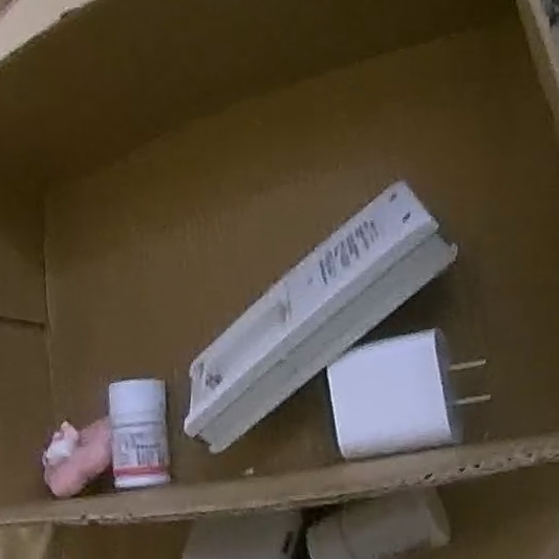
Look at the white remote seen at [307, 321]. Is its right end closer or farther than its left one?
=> closer
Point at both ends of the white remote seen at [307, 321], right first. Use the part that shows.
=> [433, 213] and [183, 431]
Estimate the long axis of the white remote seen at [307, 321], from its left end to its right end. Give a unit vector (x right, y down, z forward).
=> [0.71, -0.64, -0.29]
